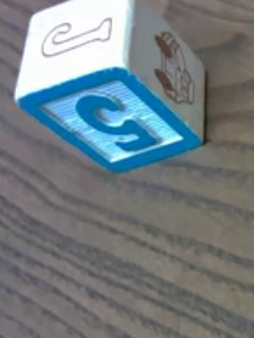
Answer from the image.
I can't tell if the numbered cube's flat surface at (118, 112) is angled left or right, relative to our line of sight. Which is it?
left
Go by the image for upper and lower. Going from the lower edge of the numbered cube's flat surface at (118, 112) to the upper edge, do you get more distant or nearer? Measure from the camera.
nearer
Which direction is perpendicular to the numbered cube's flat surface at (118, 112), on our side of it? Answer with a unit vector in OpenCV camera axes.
(-0.12, 0.76, -0.64)
